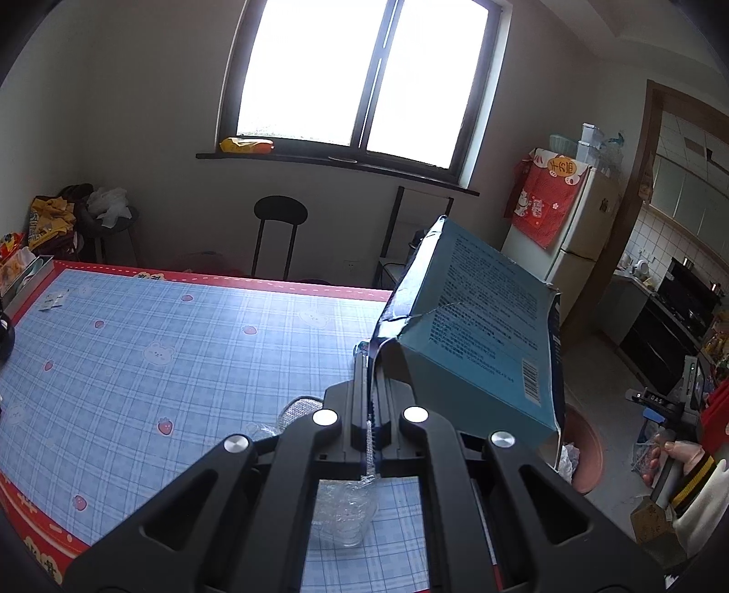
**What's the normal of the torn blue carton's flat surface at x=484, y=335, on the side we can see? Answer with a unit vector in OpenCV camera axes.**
x=0.38, y=-0.57, z=-0.73

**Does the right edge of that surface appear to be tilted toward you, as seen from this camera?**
No

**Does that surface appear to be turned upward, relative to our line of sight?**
Yes

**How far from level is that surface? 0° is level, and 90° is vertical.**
20°

